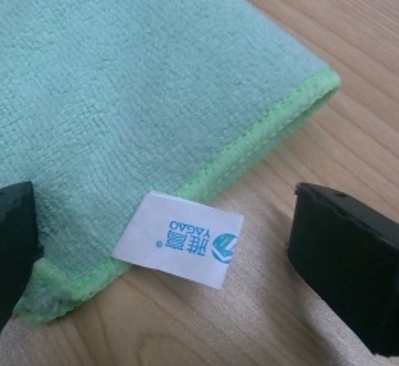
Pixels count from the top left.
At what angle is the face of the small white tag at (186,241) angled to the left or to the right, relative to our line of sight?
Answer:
2° to the left
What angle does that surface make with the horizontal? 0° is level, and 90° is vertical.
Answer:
8°
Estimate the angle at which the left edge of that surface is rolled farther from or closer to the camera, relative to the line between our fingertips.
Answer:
10° farther from the camera
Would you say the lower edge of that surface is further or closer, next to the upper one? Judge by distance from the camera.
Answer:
closer
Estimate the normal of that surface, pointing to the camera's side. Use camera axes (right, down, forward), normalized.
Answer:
(0.01, -0.32, -0.95)
